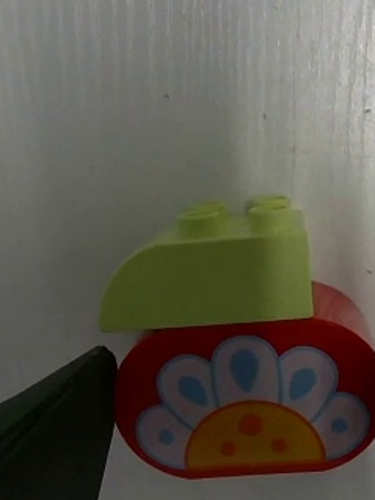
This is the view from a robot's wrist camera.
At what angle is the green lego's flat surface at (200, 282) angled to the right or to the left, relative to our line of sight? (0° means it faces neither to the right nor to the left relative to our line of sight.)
left by 12°
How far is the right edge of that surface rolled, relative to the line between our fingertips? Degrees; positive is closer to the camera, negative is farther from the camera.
4
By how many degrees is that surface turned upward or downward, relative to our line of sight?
down by 10°
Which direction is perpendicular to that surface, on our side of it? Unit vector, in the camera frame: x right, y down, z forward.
(-0.22, 0.12, -0.97)
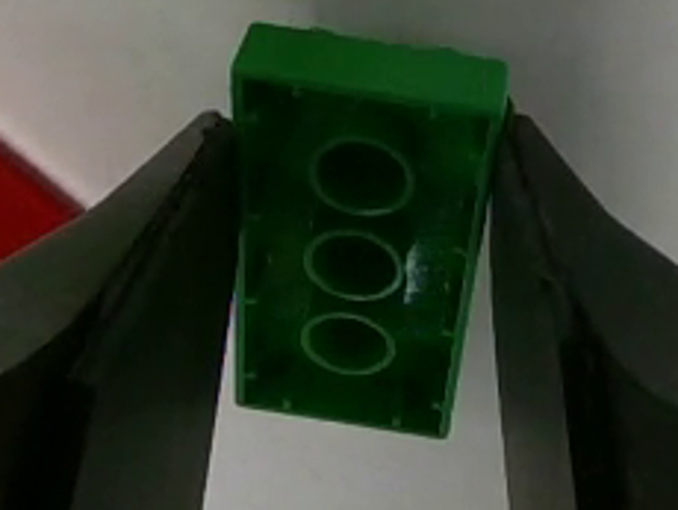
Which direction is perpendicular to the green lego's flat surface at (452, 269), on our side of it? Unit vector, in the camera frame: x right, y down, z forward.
(-0.18, 0.66, -0.73)
